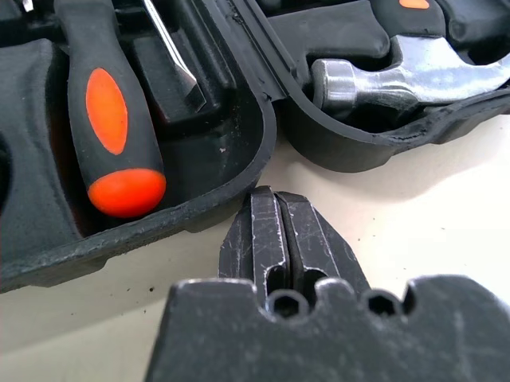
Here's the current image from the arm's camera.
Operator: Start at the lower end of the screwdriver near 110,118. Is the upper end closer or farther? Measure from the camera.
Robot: Farther.
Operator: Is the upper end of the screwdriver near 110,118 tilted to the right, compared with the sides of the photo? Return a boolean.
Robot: False
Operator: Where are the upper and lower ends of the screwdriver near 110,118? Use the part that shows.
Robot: 84,0 and 132,217
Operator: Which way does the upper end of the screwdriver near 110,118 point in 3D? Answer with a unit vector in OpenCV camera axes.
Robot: [-0.36, -0.84, 0.40]
